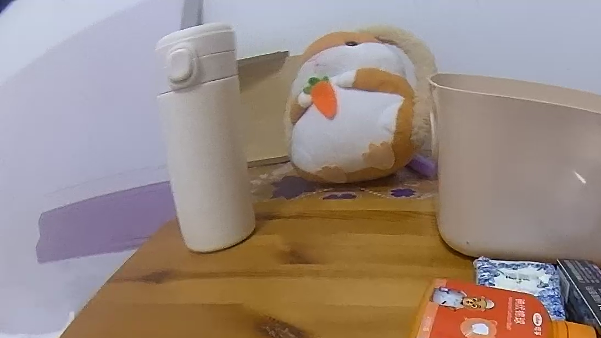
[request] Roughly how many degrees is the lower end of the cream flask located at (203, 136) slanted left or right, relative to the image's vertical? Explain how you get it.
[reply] Ends: lower (224, 249); upper (195, 23)
Result: Right by 7 degrees.
